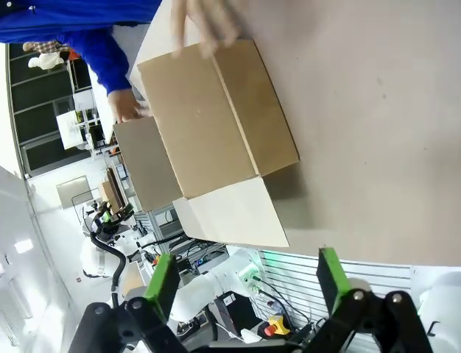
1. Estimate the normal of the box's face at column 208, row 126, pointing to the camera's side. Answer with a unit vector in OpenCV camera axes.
[0.24, -0.02, -0.97]
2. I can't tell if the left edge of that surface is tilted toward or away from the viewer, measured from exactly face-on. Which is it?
Toward the viewer.
